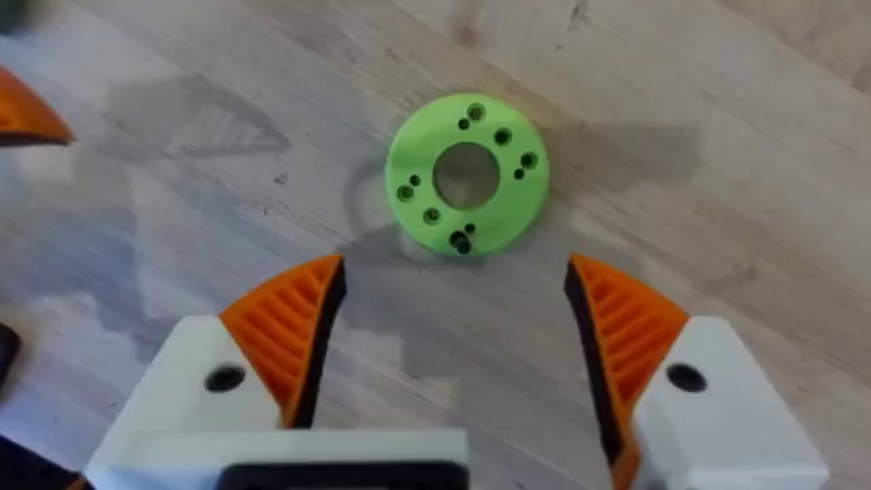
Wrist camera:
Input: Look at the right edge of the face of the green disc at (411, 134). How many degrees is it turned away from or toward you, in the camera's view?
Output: toward me by 4 degrees
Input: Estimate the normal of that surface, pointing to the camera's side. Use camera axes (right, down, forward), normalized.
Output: [-0.03, 0.19, -0.98]
